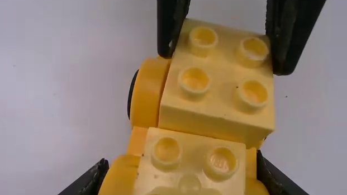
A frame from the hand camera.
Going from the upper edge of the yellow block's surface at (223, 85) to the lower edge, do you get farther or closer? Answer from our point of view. closer
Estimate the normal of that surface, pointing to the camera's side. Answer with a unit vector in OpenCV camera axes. x=0.03, y=-0.39, z=-0.92
